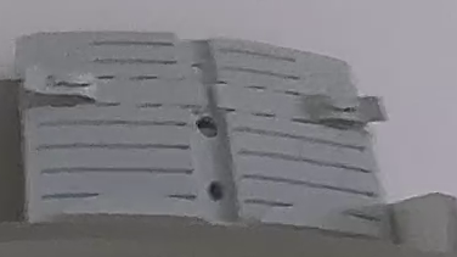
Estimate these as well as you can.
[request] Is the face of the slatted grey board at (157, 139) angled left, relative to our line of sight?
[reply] nope
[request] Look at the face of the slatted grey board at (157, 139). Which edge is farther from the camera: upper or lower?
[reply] the upper edge
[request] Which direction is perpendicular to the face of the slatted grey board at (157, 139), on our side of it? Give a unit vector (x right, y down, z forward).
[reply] (0.26, -0.57, -0.78)
